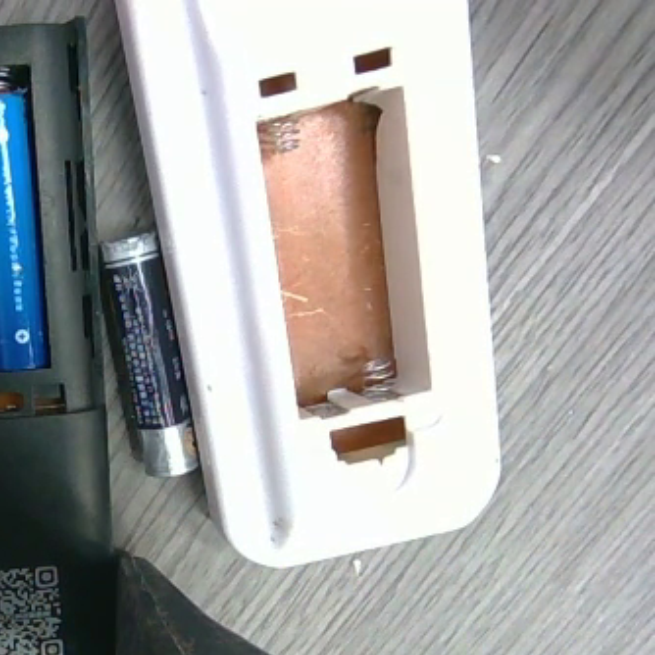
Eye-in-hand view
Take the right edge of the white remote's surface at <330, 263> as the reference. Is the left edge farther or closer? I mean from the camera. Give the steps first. Normal (right, down, forward): x=0.40, y=0.15, z=-0.91
Result: Closer
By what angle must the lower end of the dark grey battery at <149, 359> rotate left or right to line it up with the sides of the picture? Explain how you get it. Ends: lower <171, 477>; upper <125, 237>
Result: Turn it left by 11 degrees
